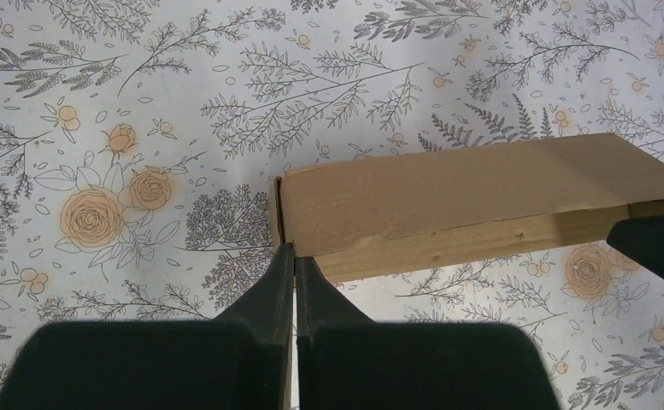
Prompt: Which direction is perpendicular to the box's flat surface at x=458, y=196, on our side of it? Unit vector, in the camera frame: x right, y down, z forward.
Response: x=0.04, y=-0.73, z=-0.68

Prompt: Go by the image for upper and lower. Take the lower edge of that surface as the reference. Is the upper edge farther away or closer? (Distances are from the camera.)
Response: Farther away

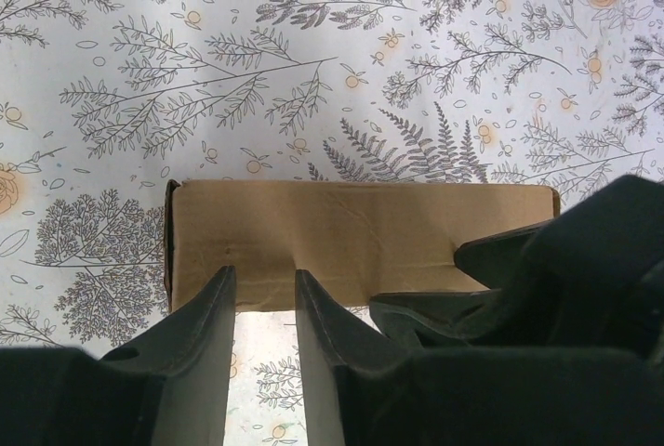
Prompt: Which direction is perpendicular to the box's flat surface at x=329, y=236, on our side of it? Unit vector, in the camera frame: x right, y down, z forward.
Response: x=0.38, y=-0.09, z=-0.92

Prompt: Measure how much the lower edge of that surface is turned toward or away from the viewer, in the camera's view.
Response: Toward the viewer by 3°

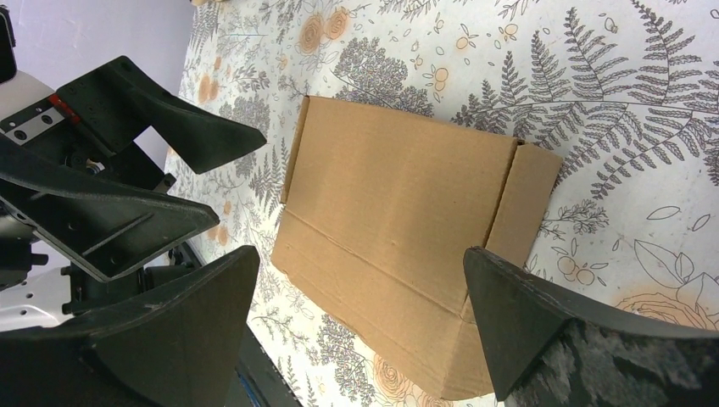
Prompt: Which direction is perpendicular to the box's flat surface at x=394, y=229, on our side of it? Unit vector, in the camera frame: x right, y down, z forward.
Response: x=-0.71, y=-0.04, z=-0.70

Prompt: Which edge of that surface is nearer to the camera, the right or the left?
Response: The right edge

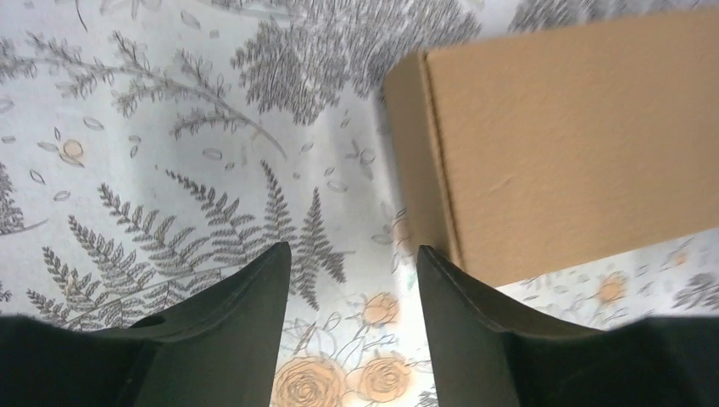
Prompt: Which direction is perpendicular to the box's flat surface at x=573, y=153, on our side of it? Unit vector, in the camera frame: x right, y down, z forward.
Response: x=0.12, y=0.05, z=-0.99

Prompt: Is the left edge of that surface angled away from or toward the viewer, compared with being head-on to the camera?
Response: Toward the viewer

